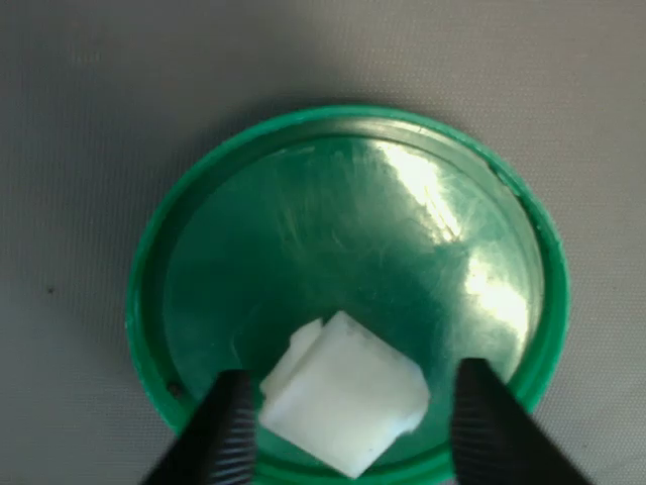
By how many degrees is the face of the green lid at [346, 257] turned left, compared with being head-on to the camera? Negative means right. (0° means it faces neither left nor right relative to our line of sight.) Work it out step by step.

Normal (right, down, forward): [0.03, 0.31, -0.95]
Result: -4

